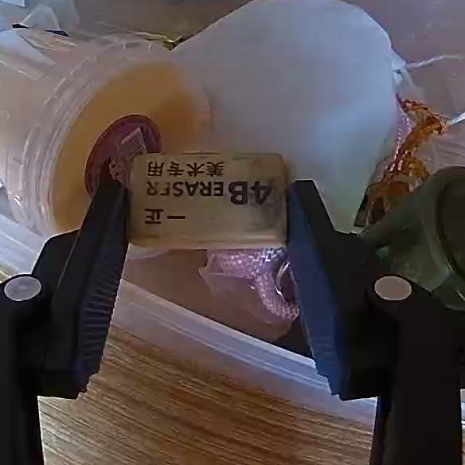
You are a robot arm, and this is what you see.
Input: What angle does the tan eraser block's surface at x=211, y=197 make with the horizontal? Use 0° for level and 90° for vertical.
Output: 9 deg
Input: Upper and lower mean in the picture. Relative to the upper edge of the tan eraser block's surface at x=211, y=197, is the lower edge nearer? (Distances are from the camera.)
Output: Yes
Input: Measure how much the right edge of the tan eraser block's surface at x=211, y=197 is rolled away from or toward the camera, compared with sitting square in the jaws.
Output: Toward the camera by 2 deg
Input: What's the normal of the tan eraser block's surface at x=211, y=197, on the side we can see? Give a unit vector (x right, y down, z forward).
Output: [0.03, -0.30, -0.95]
